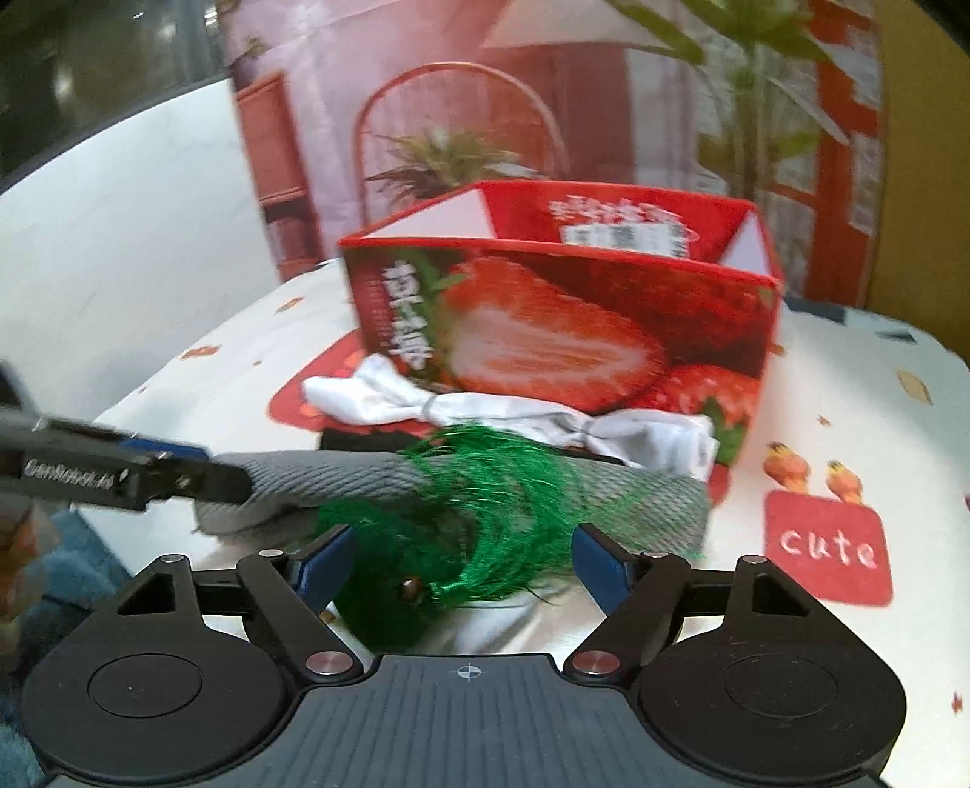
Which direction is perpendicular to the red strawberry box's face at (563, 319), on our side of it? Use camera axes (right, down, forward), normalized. (-0.47, 0.55, -0.69)
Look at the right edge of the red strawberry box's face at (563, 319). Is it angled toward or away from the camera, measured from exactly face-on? toward
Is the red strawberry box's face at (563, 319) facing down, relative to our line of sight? yes
